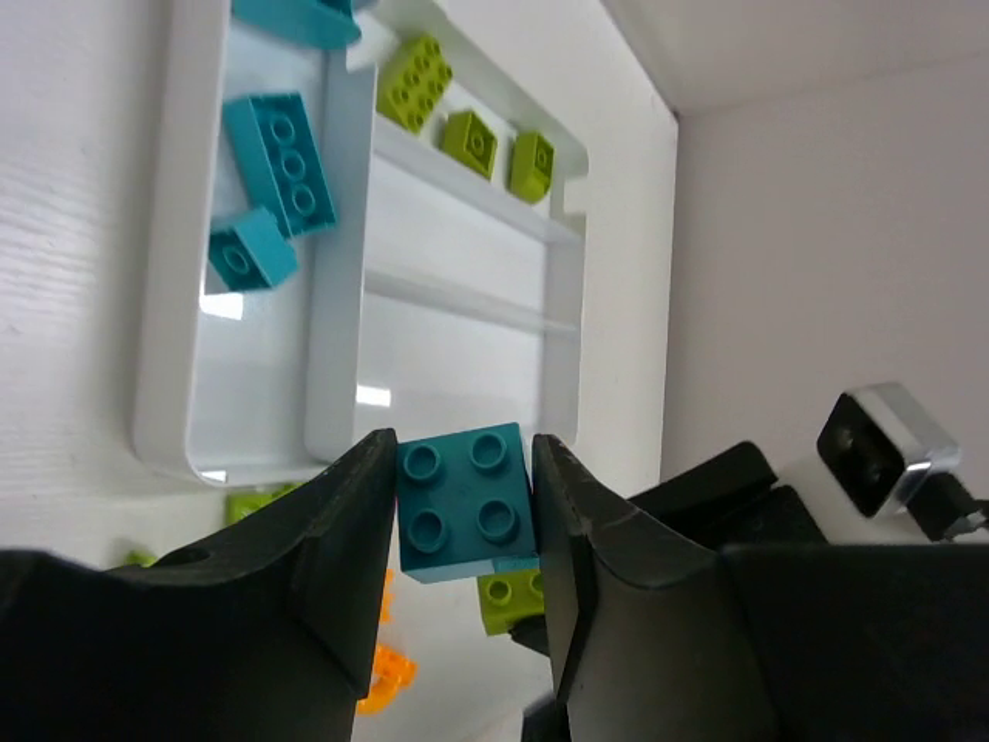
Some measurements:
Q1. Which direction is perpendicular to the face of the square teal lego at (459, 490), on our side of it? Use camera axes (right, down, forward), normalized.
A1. (-0.12, -0.49, -0.86)

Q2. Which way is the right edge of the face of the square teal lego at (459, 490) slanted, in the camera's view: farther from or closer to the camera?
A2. Closer to the camera

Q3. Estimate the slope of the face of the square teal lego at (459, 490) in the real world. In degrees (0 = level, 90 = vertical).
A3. 68°

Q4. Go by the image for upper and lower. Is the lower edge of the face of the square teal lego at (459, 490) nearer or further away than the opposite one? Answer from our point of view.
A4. Nearer

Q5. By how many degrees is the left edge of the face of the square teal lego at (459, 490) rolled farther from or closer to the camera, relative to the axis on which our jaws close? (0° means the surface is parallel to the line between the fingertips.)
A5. Farther from the camera by 6°

